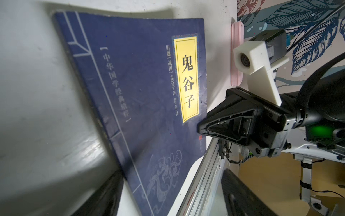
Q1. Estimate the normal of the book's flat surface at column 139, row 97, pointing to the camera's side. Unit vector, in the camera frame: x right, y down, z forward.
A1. (0.77, 0.14, -0.62)

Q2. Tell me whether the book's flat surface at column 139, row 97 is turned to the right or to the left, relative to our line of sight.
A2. right

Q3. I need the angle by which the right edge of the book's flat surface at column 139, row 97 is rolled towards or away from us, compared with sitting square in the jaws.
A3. 49° away

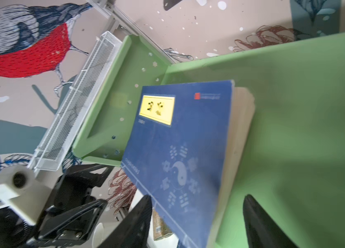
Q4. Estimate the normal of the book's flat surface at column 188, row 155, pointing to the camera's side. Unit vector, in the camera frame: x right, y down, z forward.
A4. (-0.80, -0.15, -0.58)

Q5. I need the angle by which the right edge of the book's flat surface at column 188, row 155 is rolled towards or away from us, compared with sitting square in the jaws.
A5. 44° towards

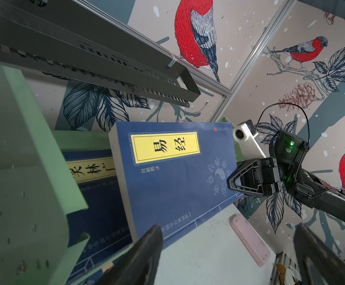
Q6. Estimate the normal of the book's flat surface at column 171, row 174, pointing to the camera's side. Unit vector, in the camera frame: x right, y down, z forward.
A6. (0.51, -0.18, -0.84)

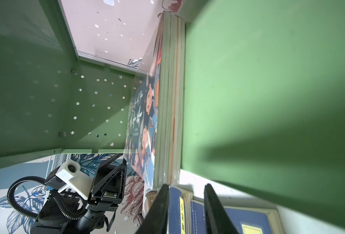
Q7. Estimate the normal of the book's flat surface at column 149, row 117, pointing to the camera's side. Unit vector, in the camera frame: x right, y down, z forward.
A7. (-0.91, -0.10, -0.40)

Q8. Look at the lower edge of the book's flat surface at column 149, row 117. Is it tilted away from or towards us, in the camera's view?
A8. towards

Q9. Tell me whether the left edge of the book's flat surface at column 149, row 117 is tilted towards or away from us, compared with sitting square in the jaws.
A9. away

